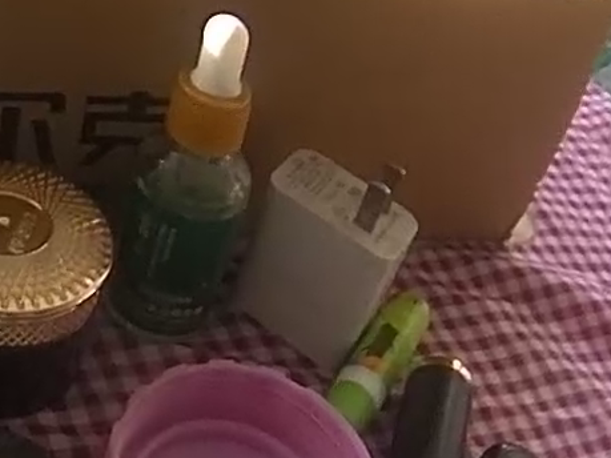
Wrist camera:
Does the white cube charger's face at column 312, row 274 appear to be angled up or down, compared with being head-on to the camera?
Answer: Down
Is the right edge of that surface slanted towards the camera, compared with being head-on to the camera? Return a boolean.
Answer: True
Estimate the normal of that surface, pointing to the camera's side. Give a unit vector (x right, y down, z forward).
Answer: x=-0.40, y=0.45, z=-0.80
